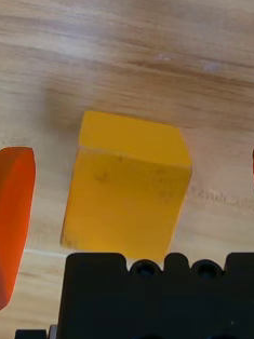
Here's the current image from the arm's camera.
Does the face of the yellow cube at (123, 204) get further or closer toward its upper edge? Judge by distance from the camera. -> Closer
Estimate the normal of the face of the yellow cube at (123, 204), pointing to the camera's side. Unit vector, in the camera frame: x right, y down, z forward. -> (-0.03, 0.44, -0.90)
